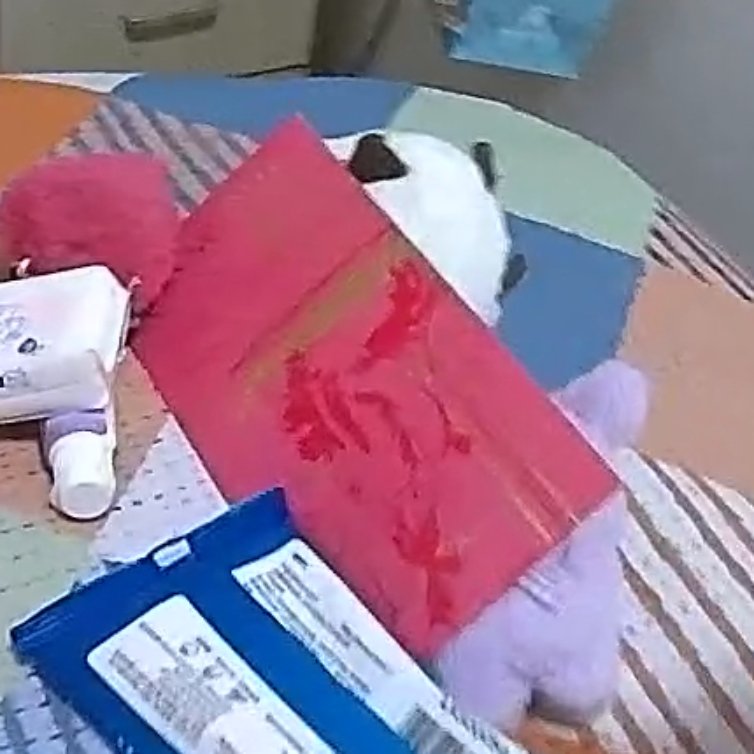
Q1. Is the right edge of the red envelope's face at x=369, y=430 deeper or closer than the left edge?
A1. Closer.

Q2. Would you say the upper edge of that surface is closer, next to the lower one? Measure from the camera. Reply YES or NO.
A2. NO

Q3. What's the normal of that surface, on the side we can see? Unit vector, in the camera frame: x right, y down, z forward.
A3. [-0.49, -0.37, -0.79]

